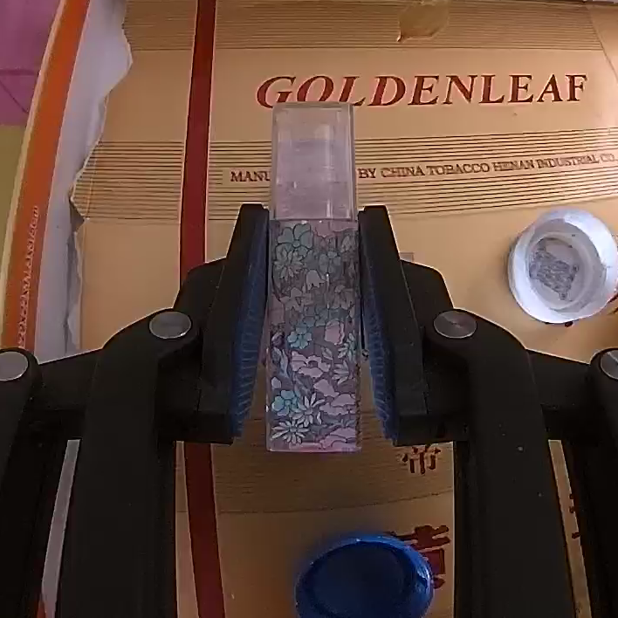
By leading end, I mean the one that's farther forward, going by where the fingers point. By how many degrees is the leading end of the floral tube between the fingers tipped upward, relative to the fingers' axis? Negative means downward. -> 44
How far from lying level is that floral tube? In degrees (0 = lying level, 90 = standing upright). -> 5°
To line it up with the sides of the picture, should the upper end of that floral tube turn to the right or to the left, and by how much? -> Turn it left by 1°
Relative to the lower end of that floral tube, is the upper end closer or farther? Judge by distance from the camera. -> Farther
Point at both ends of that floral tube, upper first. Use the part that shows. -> (316, 103) and (310, 453)
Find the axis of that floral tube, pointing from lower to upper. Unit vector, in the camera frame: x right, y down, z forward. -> x=0.02, y=-0.99, z=0.12
